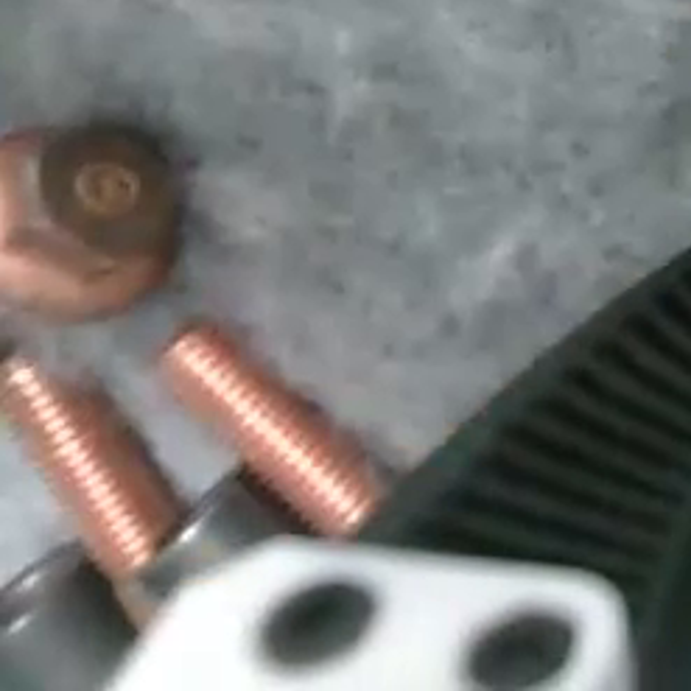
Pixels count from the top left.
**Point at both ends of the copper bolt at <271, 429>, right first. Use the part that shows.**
<367, 518> and <173, 338>

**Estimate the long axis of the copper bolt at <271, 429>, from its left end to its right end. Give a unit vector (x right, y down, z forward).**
[0.71, 0.71, -0.02]

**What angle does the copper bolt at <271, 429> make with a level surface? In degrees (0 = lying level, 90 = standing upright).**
4 degrees

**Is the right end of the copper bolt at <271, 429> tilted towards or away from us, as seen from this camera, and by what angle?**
towards by 1 degree

